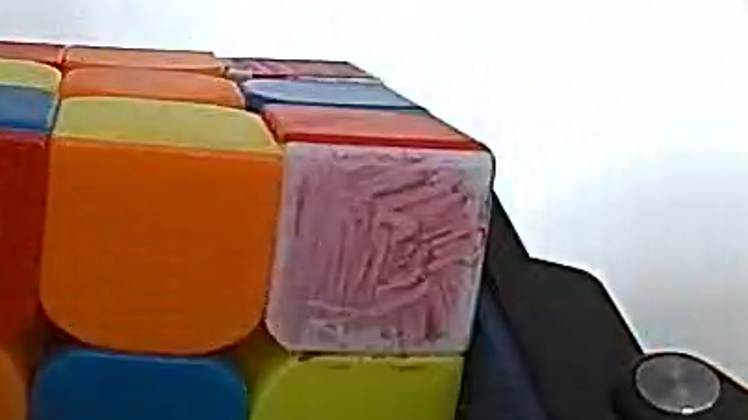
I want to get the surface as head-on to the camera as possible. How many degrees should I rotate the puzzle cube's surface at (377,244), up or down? turn it up by 16°
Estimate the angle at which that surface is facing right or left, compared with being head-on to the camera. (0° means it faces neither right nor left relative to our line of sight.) right by 15°
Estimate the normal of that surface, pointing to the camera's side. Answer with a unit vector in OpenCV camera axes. [0.25, 0.25, -0.94]
